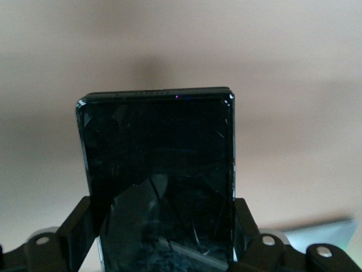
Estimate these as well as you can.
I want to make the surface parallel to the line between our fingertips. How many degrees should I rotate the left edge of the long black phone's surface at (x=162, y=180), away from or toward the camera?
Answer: turn it toward the camera by 4 degrees
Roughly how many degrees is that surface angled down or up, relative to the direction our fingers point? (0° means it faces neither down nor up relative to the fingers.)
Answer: down by 9 degrees
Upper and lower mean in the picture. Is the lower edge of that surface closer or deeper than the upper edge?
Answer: deeper
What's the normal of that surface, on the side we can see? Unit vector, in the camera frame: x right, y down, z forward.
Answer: x=-0.06, y=0.35, z=-0.93
